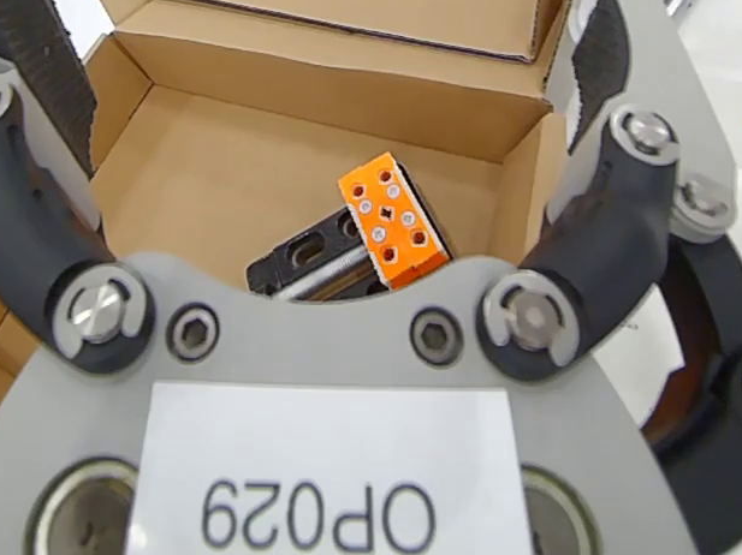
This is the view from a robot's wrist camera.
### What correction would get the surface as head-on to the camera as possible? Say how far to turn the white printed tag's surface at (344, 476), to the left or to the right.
Turn it 3° left.

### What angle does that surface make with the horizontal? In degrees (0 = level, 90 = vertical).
23°.

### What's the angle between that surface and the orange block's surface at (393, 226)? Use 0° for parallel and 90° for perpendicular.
24°.

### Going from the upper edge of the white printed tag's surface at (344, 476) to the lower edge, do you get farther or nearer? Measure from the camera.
Nearer.

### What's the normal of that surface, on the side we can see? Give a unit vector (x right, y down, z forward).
[0.09, -0.41, -0.91]

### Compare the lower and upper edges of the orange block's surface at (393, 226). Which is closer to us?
Lower.

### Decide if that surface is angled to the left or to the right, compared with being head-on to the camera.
Left.

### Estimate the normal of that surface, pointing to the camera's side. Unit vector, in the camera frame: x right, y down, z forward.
[-0.30, -0.30, -0.90]

